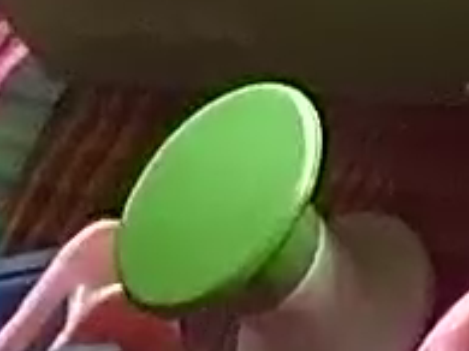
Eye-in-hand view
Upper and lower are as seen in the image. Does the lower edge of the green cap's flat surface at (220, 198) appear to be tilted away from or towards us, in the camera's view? towards
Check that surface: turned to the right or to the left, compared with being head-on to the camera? left
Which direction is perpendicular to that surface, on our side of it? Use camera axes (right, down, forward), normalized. x=-0.58, y=-0.59, z=-0.56
